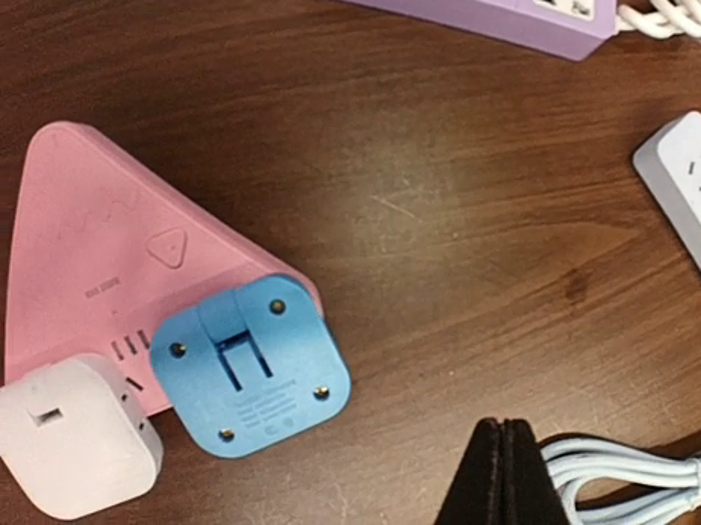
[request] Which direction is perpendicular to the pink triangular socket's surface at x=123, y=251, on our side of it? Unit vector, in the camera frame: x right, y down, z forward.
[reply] x=0.15, y=0.16, z=-0.98
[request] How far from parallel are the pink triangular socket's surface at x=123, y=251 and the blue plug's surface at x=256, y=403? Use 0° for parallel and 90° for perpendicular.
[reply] 0 degrees
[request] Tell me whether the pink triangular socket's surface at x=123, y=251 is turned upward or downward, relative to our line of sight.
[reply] Down
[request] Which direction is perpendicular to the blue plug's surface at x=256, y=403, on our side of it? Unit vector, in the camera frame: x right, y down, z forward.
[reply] x=0.15, y=0.16, z=-0.98
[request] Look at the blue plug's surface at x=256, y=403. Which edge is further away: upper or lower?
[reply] Lower
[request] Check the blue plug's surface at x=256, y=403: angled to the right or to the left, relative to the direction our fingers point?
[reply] Right
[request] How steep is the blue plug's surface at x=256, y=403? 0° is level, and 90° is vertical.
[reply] 11 degrees
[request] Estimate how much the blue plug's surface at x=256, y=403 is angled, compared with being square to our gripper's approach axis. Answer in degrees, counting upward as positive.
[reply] 25
